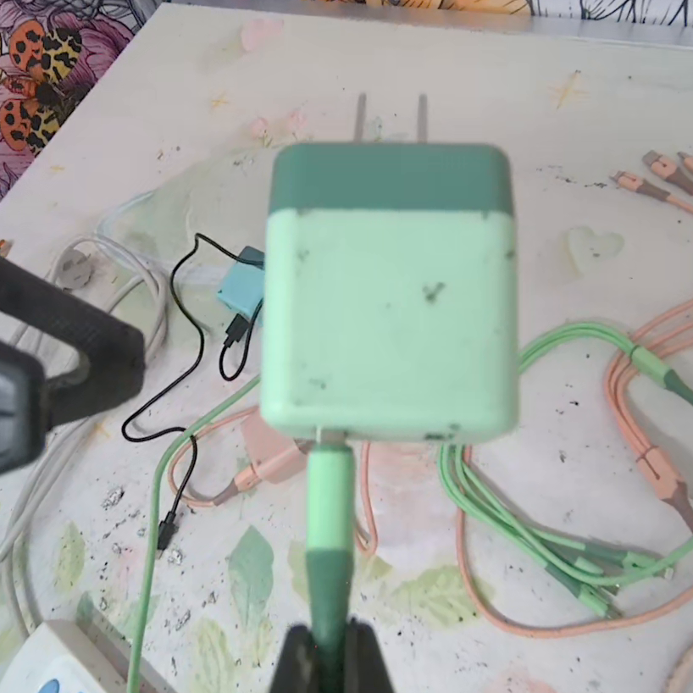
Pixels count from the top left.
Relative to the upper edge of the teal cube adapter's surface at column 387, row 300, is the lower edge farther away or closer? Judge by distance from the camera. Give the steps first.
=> Normal (right, down, forward): (0.01, -0.18, -0.98)
Result: closer
